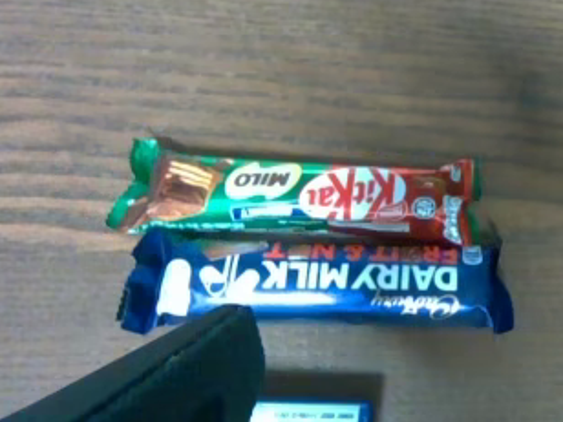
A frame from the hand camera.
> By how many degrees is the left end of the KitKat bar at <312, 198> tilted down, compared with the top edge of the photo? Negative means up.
-4
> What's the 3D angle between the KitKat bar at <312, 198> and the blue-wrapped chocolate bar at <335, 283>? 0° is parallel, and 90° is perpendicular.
2 degrees
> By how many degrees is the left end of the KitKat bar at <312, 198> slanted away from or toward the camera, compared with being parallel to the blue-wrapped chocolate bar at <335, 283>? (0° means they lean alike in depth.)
0 degrees
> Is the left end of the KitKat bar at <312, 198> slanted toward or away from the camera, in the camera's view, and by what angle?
Away from the camera by 11 degrees
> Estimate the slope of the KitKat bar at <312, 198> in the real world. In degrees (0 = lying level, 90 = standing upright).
1 degree
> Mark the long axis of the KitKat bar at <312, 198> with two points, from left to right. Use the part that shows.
<112, 185> and <479, 208>
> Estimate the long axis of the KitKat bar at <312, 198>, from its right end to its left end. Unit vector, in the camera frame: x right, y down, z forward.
[-0.97, -0.08, 0.21]
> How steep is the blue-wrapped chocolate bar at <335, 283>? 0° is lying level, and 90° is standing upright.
0 degrees
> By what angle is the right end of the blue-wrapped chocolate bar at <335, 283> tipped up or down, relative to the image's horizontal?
Down by 4 degrees
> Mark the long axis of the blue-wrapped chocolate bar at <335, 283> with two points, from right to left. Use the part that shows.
<514, 295> and <127, 268>
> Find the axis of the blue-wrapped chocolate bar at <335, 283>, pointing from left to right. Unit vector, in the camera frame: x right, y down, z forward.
[0.97, 0.11, -0.21]
